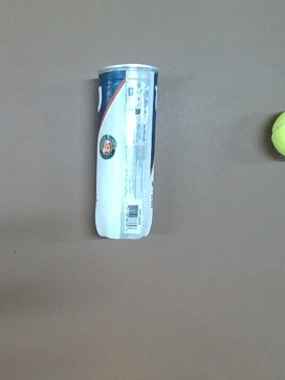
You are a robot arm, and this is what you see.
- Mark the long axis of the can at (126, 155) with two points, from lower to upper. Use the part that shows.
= (123, 238) and (130, 64)
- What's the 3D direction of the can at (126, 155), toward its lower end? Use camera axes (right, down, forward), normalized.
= [-0.04, 1.00, 0.07]
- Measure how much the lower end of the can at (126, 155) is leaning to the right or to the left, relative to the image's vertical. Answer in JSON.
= {"direction": "left", "degrees": 2}
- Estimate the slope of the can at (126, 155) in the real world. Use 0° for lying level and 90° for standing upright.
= 0°
